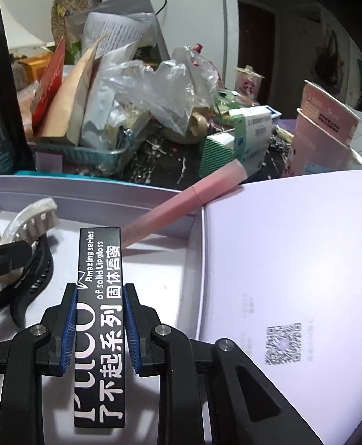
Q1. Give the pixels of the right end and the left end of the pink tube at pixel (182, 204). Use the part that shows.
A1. (244, 167) and (118, 240)

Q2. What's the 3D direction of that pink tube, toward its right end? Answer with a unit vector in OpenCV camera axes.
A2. (0.87, -0.46, -0.18)

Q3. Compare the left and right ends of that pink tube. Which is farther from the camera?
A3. The left end

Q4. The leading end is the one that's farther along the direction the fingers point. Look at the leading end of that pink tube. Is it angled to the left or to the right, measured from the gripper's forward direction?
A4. To the left

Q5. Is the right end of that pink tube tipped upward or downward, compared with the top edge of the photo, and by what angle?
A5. Upward by 30 degrees

